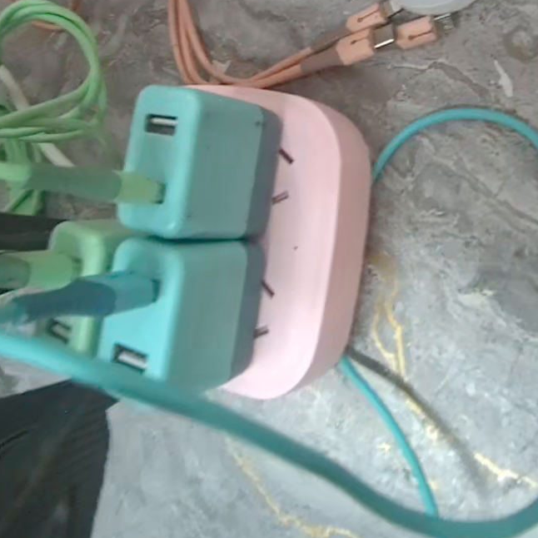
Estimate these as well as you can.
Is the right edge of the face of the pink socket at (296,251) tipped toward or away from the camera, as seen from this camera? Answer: Toward
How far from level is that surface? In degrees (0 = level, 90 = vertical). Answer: 1°
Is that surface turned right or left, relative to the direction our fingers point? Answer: Left
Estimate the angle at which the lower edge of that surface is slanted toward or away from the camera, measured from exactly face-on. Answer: Away by 5°
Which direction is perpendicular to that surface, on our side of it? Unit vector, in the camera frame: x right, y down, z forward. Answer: x=-0.51, y=0.10, z=-0.85
